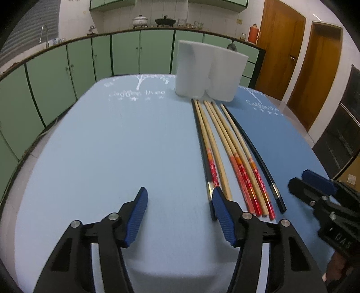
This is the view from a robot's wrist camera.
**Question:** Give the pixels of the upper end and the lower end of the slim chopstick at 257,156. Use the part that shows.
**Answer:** 220,105 and 285,212

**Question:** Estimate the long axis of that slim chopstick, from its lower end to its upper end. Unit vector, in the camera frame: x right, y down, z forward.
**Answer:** x=-0.18, y=-0.71, z=0.69

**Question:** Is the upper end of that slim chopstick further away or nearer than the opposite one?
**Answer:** further away

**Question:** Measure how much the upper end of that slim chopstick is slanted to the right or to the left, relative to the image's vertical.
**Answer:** left by 31°

